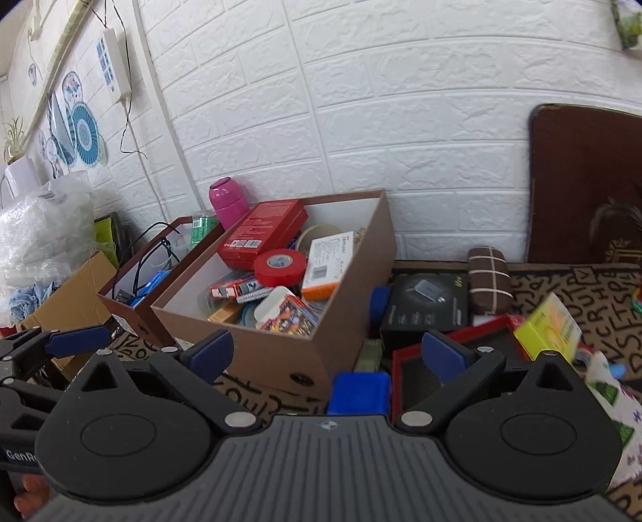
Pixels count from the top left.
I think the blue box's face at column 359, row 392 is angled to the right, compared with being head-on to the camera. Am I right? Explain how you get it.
Normal (right, down, forward): x=-0.26, y=-0.79, z=-0.56
Result: no

